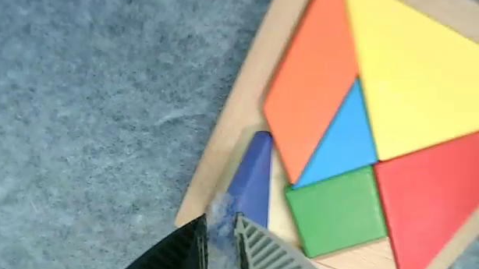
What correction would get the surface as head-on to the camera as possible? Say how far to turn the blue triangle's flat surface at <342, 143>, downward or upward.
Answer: turn it up by 19 deg
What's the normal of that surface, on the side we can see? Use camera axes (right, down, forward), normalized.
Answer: x=-0.01, y=0.29, z=-0.96
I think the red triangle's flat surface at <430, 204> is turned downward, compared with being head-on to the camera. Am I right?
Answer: yes
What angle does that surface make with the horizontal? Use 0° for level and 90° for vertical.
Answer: 2 deg
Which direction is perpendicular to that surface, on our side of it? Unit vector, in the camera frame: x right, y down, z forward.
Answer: x=0.03, y=0.33, z=-0.94
